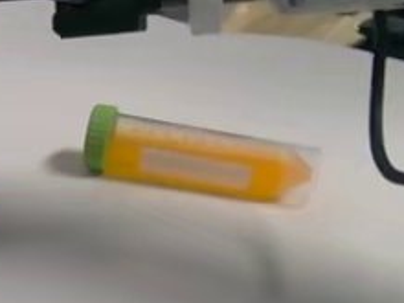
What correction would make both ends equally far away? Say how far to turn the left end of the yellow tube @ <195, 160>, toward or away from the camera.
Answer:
0°
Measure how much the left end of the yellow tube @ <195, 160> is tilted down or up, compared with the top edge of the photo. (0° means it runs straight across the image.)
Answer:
11° up
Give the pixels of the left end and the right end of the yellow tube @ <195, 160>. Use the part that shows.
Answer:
<86, 138> and <310, 182>
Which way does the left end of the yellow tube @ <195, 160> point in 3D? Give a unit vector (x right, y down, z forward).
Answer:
[-0.98, -0.21, 0.00]
